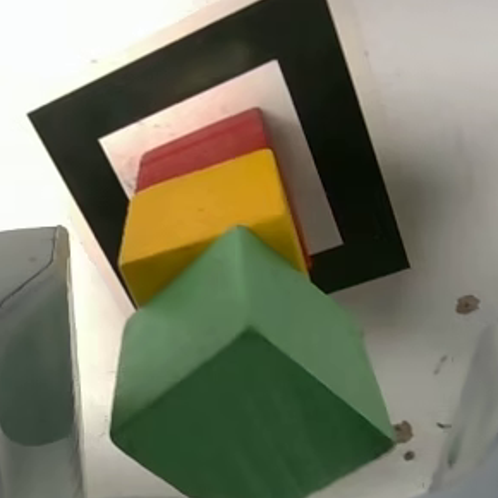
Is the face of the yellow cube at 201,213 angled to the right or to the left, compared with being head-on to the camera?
Left
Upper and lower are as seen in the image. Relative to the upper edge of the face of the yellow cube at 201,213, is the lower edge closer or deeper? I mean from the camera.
Closer
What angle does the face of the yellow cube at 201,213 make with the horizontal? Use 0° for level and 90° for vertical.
89 degrees
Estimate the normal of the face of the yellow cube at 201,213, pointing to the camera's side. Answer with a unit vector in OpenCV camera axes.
(-0.27, -0.82, -0.50)
